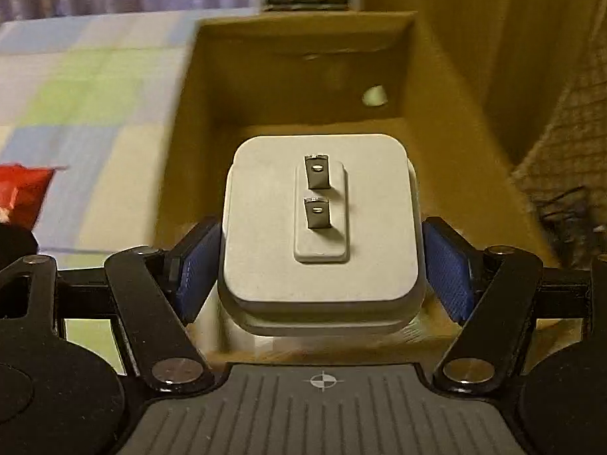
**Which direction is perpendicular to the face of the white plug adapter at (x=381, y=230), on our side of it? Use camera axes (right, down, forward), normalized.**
(-0.05, -0.43, -0.90)

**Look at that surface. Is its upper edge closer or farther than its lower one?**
Farther.

